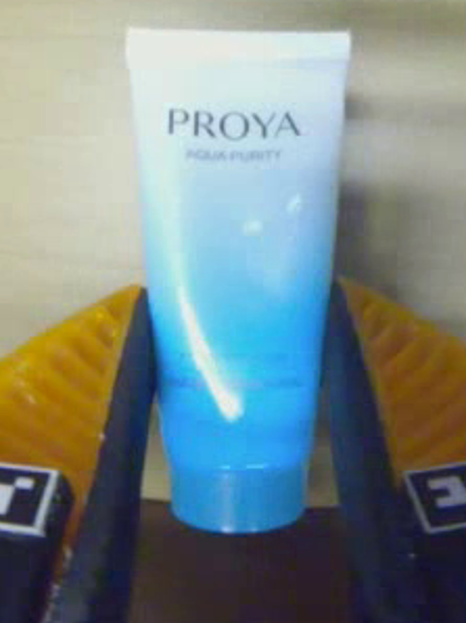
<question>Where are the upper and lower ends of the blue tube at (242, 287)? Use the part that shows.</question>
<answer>(251, 30) and (233, 534)</answer>
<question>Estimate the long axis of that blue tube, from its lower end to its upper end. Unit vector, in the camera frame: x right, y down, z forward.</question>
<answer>[0.03, -0.92, -0.39]</answer>
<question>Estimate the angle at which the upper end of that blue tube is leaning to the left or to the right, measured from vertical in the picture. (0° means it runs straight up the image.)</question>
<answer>To the right by 2 degrees</answer>
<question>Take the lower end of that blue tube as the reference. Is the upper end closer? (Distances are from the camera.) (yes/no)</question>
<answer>Yes</answer>
